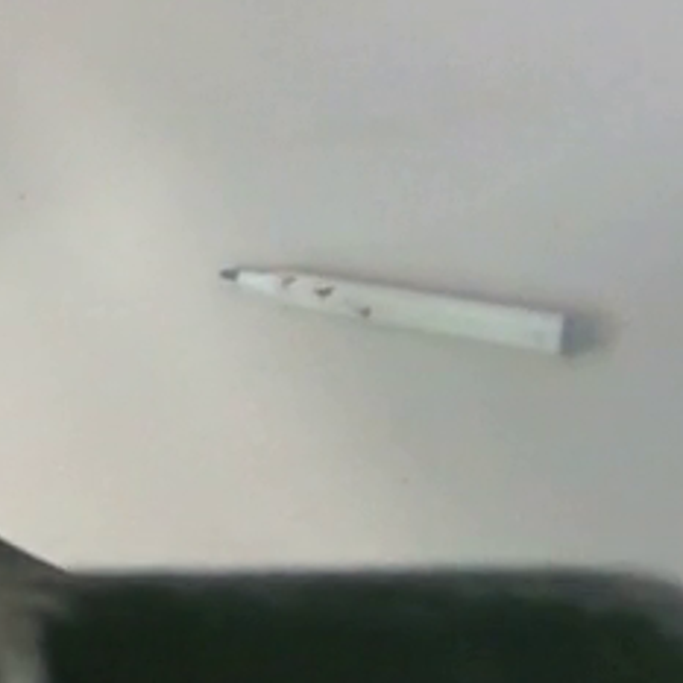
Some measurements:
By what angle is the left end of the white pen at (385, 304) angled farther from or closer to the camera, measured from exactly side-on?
14° farther.
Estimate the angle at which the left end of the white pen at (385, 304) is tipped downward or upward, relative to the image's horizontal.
10° up.
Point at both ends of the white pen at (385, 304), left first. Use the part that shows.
(223, 277) and (567, 336)
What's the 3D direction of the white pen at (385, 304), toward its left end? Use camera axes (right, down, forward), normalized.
[-0.95, -0.17, 0.26]
